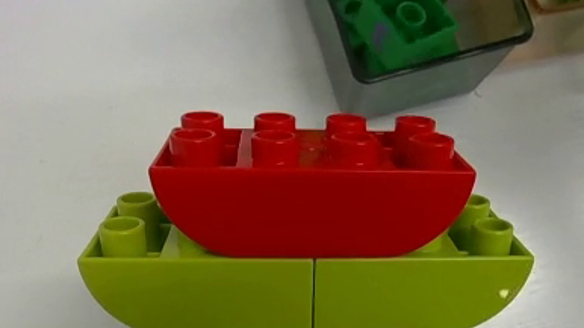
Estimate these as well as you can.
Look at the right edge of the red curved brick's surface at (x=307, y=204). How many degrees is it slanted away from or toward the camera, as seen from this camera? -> Away by 2°.
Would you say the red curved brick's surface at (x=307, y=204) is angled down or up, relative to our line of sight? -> Down.
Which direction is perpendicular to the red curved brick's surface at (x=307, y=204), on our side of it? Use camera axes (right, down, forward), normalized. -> [0.00, 0.42, -0.91]
